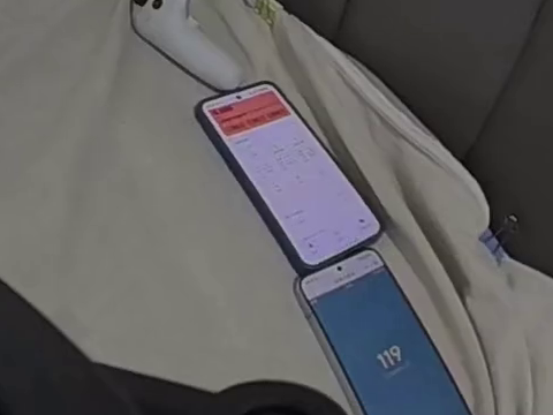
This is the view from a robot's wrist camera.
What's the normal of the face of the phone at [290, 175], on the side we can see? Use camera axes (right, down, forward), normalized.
[0.31, -0.58, -0.76]
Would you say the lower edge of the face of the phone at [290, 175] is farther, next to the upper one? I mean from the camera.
no
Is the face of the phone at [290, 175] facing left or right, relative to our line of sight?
right
